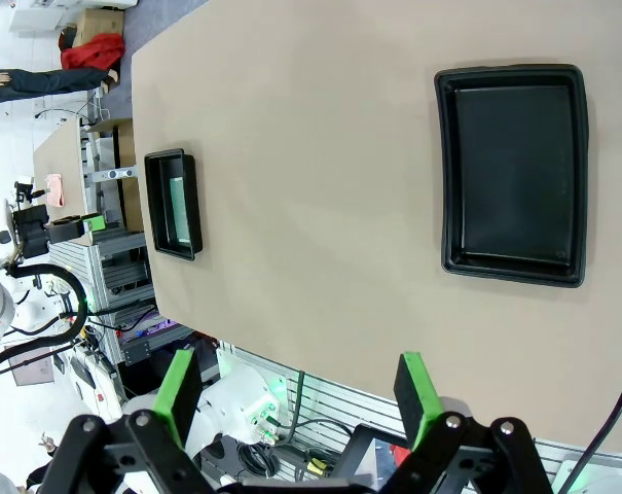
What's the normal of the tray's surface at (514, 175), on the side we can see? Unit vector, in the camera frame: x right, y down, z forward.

(-0.60, 0.20, -0.78)

